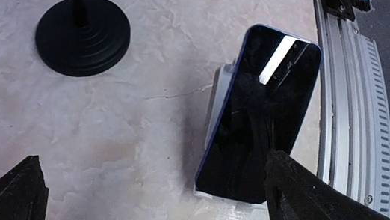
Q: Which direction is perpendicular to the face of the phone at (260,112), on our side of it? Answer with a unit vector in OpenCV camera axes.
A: x=0.06, y=0.22, z=-0.97
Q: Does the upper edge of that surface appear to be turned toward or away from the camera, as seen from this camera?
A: toward
